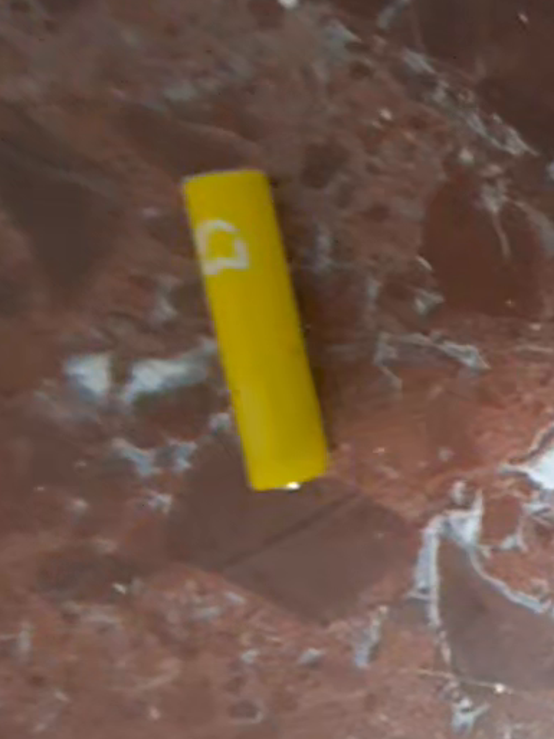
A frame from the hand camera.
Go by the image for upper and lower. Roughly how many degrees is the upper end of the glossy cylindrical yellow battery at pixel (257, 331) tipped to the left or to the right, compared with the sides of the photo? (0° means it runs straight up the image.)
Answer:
to the left by 12 degrees
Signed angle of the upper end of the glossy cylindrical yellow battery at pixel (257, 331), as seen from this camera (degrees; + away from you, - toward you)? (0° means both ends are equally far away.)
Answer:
-3
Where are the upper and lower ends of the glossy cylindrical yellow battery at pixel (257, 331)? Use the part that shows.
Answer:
(222, 171) and (291, 487)
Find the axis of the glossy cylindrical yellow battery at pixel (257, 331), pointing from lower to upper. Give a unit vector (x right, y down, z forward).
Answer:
(-0.21, -0.97, -0.09)
